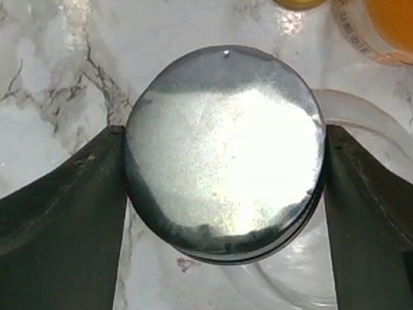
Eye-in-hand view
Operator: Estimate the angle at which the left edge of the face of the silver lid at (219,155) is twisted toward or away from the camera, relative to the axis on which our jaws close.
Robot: away by 3 degrees
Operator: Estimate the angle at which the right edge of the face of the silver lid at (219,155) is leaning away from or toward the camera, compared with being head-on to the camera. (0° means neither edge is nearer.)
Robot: toward by 6 degrees
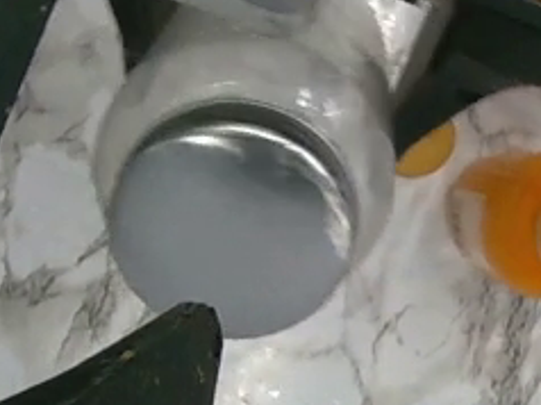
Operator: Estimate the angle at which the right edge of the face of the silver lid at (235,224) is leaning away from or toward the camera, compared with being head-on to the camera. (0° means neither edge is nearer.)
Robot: toward by 6 degrees
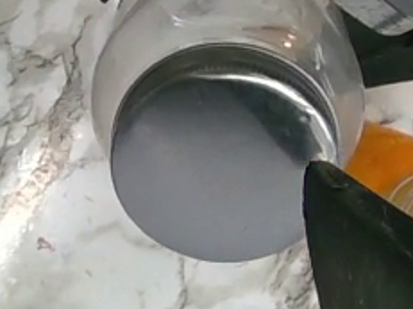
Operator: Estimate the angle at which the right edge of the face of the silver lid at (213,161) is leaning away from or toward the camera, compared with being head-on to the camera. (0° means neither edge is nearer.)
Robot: away by 1 degree
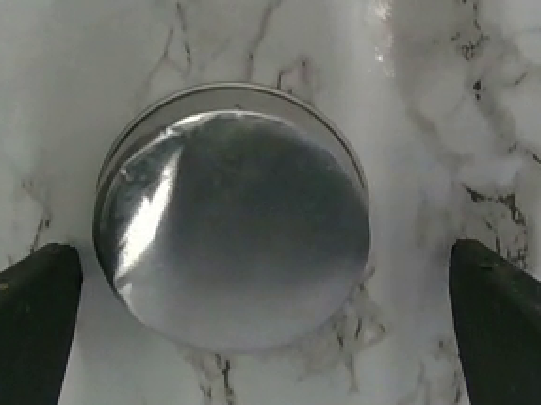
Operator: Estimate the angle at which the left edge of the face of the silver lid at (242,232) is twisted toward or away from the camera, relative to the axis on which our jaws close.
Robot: toward by 3 degrees
